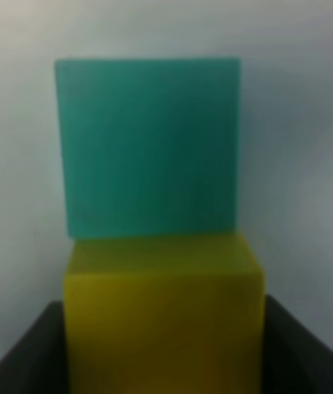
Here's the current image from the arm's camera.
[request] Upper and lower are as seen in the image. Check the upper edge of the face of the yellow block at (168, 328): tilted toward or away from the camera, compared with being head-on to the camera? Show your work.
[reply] Normal (right, down, forward): (0.05, 0.13, -0.99)
Result: toward
